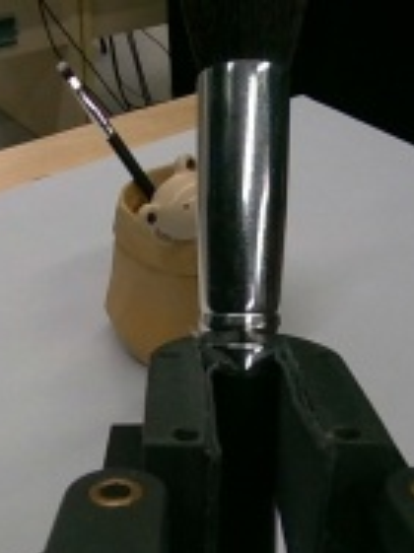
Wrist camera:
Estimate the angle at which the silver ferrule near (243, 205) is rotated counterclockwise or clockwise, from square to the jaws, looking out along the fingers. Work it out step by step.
Ends: upper (247, 60); lower (239, 338)
Axis, lower to upper (right, down, forward): x=0.02, y=-1.00, z=0.00
Fingers: x=-0.05, y=-0.19, z=0.98
Result: 1° clockwise
